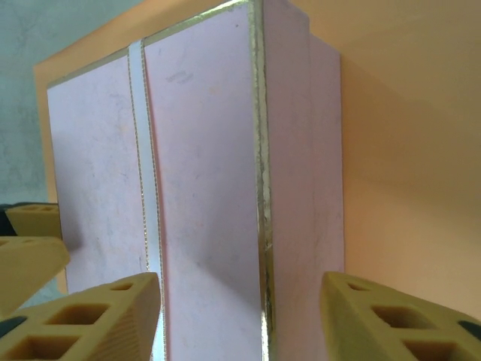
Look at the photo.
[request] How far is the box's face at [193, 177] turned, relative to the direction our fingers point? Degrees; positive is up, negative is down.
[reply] 19
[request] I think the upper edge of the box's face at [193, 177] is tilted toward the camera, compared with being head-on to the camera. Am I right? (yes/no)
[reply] Yes
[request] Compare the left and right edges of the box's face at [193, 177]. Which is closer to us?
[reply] Right
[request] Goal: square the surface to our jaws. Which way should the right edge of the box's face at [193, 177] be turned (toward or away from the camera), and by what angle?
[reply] Turn it 37° away from the camera
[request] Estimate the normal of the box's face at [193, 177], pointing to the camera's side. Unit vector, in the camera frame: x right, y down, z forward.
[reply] x=-0.60, y=0.11, z=-0.79
